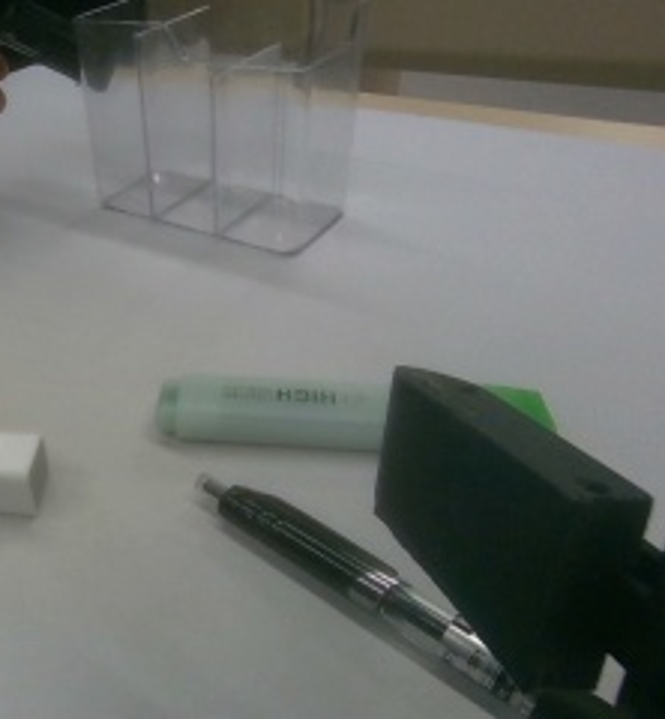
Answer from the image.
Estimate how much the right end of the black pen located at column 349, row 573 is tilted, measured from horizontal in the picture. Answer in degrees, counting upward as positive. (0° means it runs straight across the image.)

-33

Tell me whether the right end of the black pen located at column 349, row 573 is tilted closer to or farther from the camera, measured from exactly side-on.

closer

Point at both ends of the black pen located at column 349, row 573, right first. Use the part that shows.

column 539, row 698 and column 201, row 474

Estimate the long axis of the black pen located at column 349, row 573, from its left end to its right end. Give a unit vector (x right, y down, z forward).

(0.84, 0.39, -0.39)

